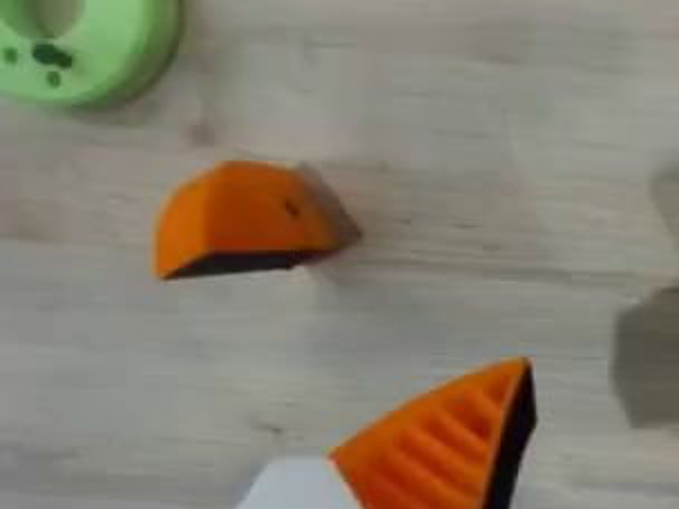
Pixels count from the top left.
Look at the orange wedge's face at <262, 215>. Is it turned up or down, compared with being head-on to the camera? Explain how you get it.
Normal (right, down, forward): [0.77, -0.48, -0.43]
Result: Up
